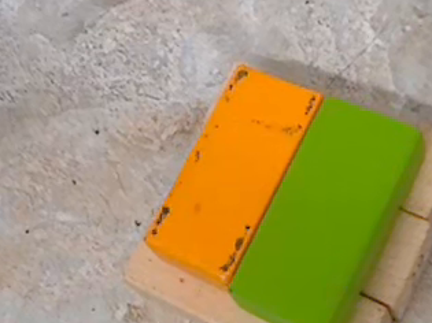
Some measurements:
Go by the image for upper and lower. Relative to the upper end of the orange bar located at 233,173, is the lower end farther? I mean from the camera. No
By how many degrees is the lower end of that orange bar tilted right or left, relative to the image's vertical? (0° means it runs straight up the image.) 28° left
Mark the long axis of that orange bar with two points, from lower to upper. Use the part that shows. 181,272 and 286,73
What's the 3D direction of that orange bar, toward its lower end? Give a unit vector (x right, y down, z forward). [-0.48, 0.84, -0.27]
